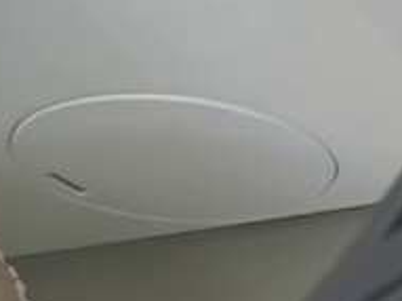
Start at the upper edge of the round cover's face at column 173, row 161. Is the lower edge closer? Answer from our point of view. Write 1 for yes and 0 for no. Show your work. Normal (right, down, forward): (-0.06, 0.89, -0.46)
Result: 0
